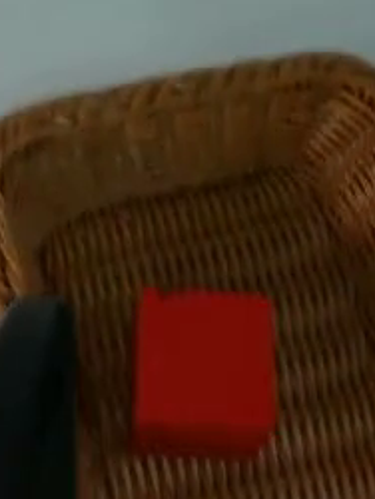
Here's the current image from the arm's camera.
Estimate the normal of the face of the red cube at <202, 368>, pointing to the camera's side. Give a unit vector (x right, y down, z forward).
[0.14, -0.33, -0.93]
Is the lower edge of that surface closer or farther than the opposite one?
closer
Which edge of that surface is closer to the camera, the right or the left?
left
